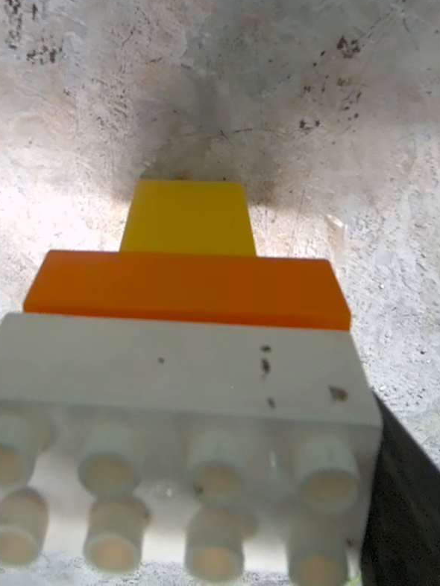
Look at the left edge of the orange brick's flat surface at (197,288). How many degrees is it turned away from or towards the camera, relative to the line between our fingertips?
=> 0 degrees
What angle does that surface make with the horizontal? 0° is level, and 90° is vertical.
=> 88 degrees
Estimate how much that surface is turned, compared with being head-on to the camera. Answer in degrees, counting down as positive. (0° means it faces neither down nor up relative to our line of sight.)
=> -53
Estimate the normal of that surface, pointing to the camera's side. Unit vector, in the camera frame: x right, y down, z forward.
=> [0.05, -0.79, -0.61]
